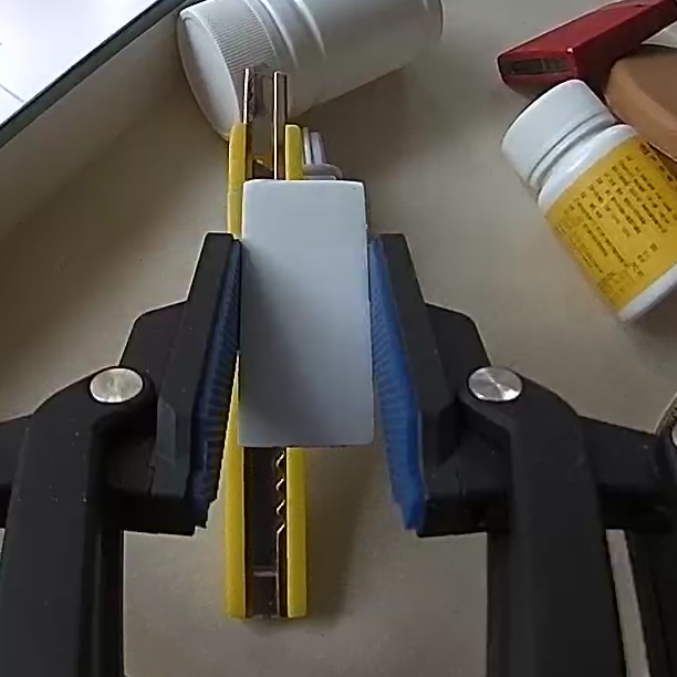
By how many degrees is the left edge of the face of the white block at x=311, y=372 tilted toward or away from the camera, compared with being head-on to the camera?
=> Toward by 4 degrees
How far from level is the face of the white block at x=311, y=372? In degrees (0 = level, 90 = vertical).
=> 20 degrees
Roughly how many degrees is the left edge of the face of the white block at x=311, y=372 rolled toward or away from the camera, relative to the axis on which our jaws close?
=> Toward by 3 degrees
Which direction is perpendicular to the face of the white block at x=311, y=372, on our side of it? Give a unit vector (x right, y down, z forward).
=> (0.12, 0.00, -0.99)
